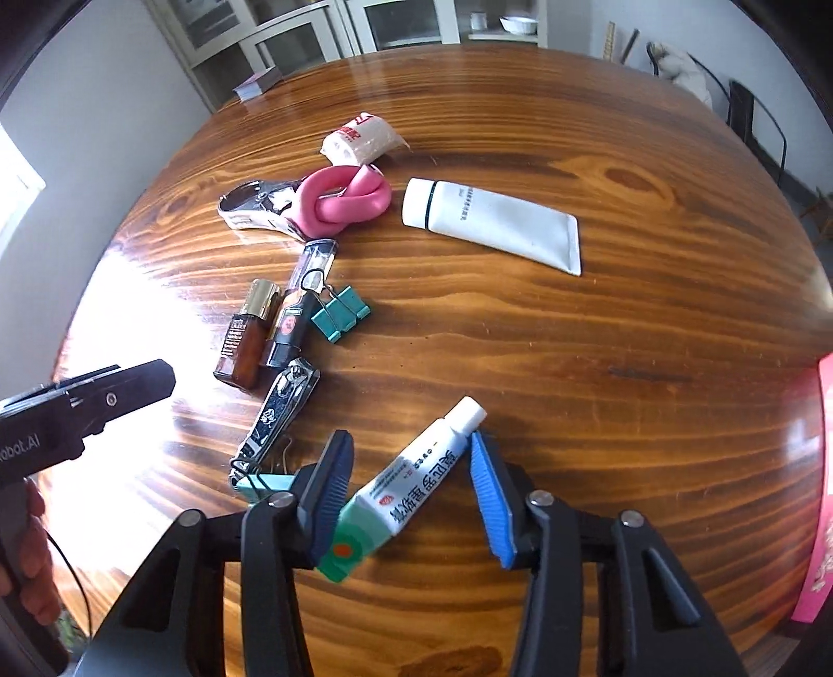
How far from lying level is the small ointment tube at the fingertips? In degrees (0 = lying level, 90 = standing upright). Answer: 14°
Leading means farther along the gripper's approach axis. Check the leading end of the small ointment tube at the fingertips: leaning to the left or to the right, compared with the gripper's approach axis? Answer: Right
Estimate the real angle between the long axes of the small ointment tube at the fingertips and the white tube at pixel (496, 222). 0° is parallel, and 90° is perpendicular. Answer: 60°
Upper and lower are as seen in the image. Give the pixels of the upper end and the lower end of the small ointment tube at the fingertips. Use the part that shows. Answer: (475, 401) and (320, 572)
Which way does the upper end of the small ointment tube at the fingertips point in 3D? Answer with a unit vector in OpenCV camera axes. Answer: [0.64, -0.62, 0.45]
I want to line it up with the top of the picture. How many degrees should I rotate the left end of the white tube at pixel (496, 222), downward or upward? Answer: Turn it 16° down
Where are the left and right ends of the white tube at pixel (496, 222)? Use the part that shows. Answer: (402, 201) and (587, 253)
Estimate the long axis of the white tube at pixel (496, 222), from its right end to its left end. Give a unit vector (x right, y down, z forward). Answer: [-0.98, -0.21, -0.02]
